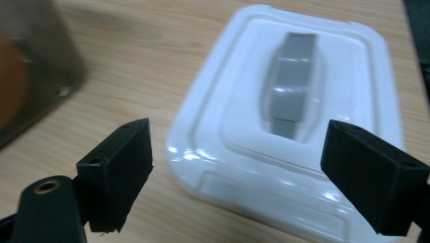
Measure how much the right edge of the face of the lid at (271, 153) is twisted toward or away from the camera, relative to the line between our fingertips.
1 degree away
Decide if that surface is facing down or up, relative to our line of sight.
up
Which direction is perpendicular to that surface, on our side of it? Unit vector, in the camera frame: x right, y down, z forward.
(0.02, -0.56, -0.83)
